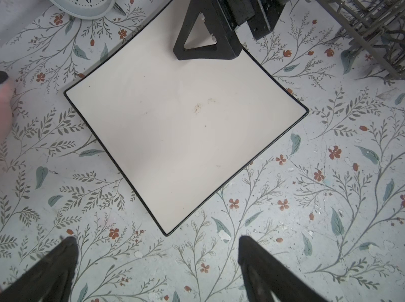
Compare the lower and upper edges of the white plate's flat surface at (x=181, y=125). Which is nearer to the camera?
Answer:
Lower.
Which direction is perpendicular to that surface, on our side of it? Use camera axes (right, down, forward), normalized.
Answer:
[0.17, -0.09, -0.98]
